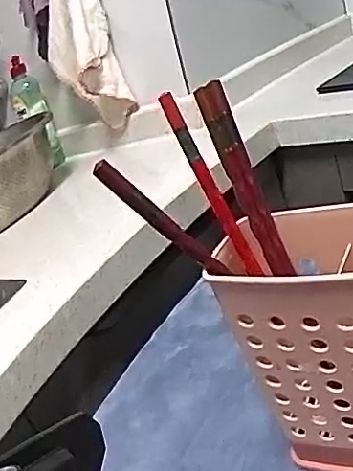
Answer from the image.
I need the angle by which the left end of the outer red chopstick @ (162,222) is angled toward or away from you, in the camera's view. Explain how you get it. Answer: Ends: left (95,163); right (230,280)
Axis, right to left (right, down, forward): [-0.74, -0.59, -0.32]
Result: Toward me by 17°
